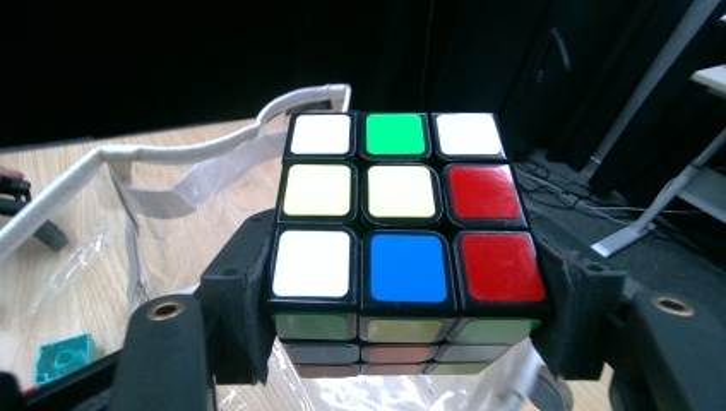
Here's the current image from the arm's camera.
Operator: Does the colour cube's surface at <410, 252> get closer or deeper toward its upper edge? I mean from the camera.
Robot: deeper
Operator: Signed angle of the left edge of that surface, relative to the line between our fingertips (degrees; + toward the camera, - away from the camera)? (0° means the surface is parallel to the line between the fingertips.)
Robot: 1
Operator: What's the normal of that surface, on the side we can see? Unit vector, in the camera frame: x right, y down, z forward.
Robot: x=0.02, y=-0.57, z=-0.82
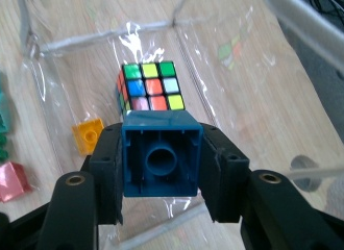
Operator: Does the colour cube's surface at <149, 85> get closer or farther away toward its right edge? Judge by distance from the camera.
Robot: farther away
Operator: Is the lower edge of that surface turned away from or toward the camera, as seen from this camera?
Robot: toward the camera
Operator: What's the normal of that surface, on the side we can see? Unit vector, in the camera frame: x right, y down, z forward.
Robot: x=0.35, y=-0.24, z=-0.91
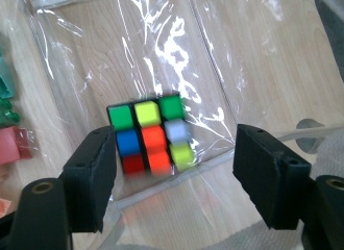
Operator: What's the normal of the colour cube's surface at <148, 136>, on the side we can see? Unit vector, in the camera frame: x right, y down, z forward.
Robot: x=0.17, y=-0.01, z=-0.99
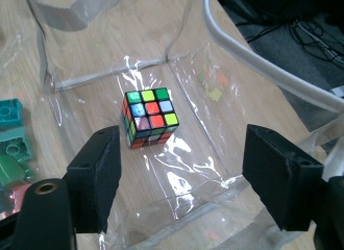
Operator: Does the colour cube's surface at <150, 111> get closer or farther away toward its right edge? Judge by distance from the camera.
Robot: farther away
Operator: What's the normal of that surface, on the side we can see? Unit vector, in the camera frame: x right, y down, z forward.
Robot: x=0.26, y=-0.40, z=-0.88
